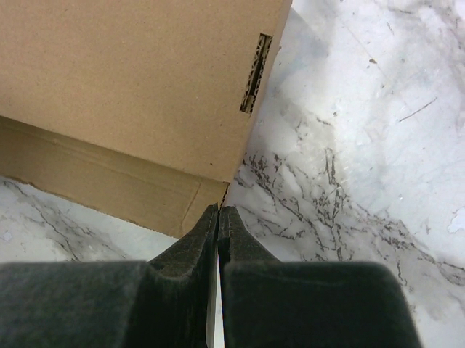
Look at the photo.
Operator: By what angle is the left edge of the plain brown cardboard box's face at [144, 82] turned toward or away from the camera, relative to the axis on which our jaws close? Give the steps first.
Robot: Normal (right, down, forward): [-0.14, 0.23, -0.96]
Line between the fingertips: [1.00, -0.01, 0.01]
Result: away from the camera by 9°
